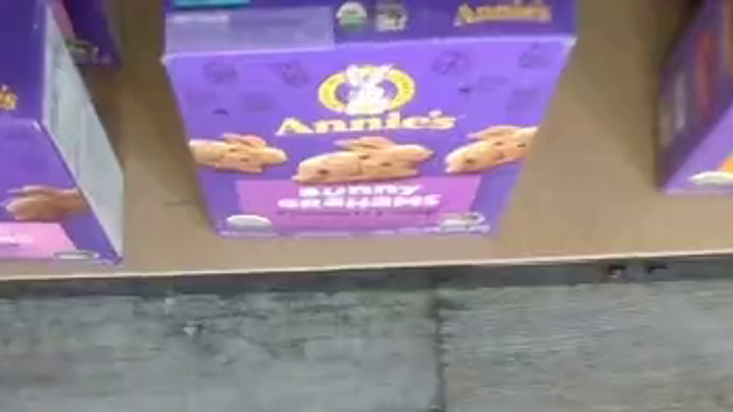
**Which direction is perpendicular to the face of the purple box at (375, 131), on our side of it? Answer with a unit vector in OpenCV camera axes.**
[0.04, 0.94, -0.34]

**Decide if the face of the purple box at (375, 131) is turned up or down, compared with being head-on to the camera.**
down

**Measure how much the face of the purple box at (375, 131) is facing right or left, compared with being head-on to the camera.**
right by 6 degrees

